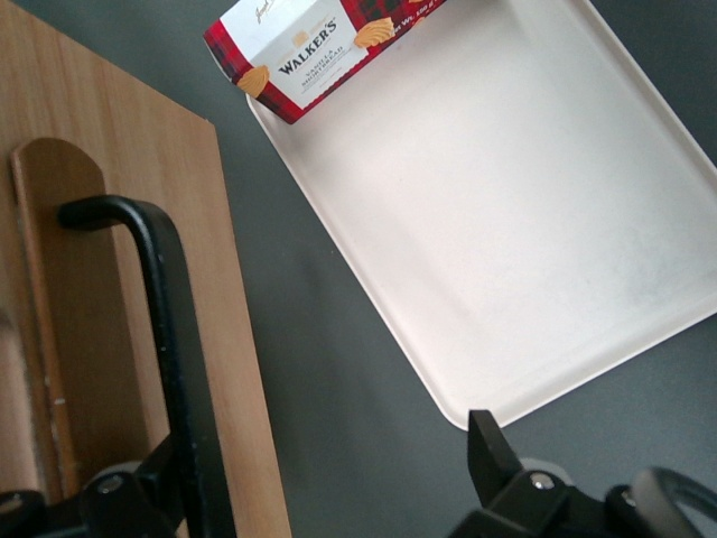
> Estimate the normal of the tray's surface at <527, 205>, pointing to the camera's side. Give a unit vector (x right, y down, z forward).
[-0.24, 0.03, -0.97]
